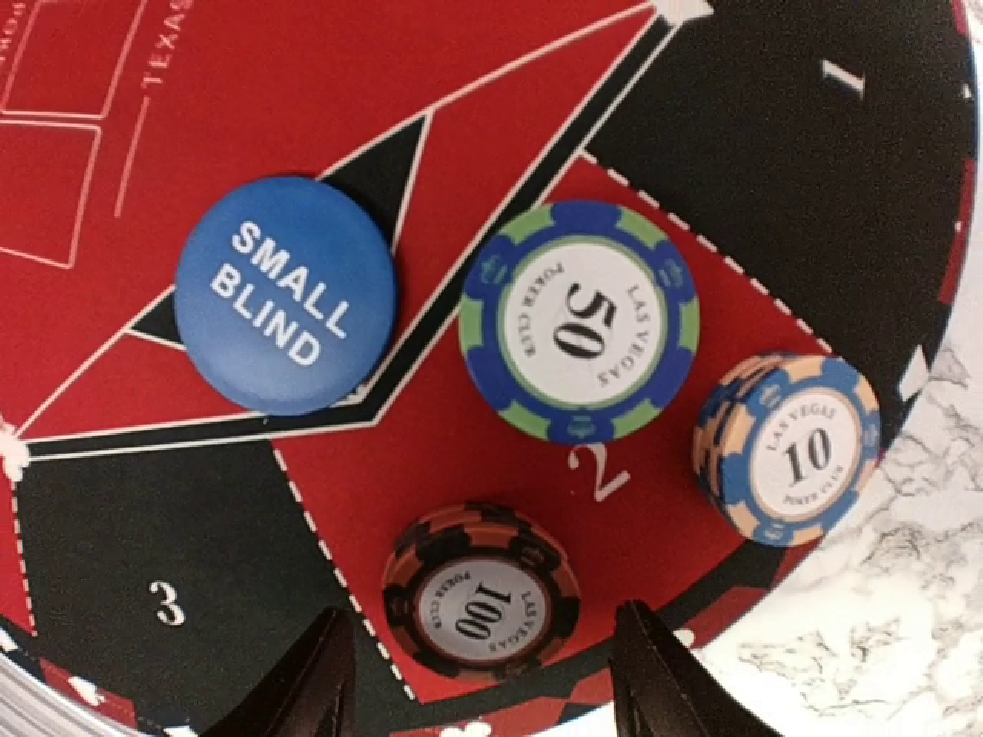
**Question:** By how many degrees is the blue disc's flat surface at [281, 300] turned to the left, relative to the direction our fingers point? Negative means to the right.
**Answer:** 1

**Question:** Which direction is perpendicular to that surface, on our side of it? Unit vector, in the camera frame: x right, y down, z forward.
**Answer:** [0.01, 0.15, -0.99]

